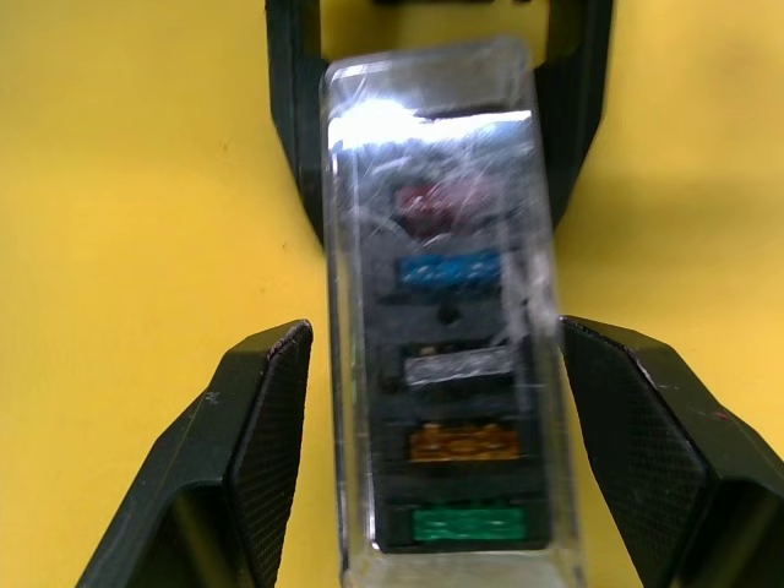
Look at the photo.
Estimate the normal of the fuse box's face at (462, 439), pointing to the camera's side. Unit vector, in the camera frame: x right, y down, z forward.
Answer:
[-0.09, -0.14, -0.99]
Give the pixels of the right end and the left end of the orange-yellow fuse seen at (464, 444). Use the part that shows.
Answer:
(519, 442) and (410, 445)
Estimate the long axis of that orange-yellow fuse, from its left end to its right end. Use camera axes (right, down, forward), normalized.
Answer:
[0.99, -0.06, -0.11]
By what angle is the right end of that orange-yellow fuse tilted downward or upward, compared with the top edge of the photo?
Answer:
upward by 2°
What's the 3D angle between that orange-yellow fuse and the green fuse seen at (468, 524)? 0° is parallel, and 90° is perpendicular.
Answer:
2°
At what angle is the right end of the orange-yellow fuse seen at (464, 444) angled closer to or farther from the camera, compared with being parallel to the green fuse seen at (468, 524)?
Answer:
closer to the camera by 2°
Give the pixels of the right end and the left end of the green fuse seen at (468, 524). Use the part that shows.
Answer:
(525, 523) and (413, 525)
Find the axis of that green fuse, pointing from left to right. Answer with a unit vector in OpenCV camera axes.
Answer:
[1.00, -0.04, -0.08]
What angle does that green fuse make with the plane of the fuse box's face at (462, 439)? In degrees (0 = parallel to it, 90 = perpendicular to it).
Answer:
0°
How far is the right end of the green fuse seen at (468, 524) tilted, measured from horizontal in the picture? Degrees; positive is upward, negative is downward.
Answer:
1
